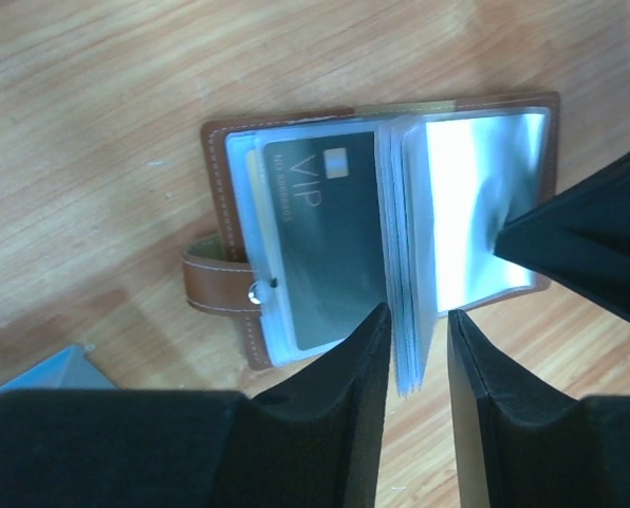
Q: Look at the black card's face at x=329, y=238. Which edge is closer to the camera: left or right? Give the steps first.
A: Normal (right, down, forward): [0.21, 0.30, -0.93]
Result: left
